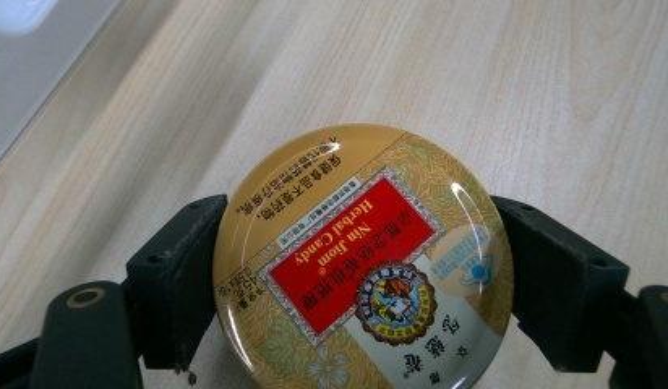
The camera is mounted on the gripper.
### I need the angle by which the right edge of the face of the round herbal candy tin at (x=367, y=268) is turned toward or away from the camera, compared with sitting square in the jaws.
toward the camera by 1 degree

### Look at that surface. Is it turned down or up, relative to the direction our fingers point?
up

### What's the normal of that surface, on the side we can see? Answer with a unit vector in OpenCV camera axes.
(0.02, -0.24, -0.97)

